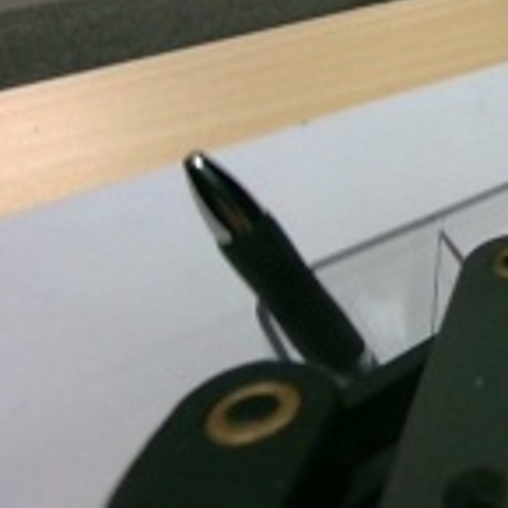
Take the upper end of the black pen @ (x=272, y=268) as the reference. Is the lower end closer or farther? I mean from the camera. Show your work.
Ends: lower (x=354, y=377); upper (x=187, y=156)
Axis, upper to lower (right, down, forward): [0.55, 0.76, 0.36]
Result: farther

